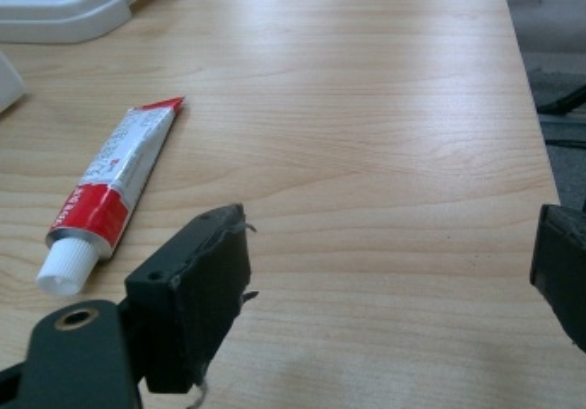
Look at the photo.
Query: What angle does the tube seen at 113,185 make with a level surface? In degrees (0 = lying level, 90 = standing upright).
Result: 2°
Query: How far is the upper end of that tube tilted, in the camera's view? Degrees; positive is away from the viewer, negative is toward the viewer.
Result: 45
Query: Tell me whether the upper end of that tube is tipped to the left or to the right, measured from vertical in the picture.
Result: right
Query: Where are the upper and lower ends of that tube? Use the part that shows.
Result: 168,90 and 50,293
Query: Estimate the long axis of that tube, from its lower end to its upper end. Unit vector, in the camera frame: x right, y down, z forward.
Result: [0.04, -0.70, 0.71]
